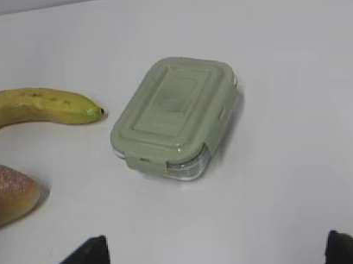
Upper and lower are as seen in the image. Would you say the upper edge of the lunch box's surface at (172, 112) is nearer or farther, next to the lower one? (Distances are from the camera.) Farther.
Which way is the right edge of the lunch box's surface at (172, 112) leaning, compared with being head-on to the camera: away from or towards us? Towards.
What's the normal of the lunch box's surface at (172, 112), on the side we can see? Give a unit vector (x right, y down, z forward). x=-0.23, y=-0.65, z=-0.73
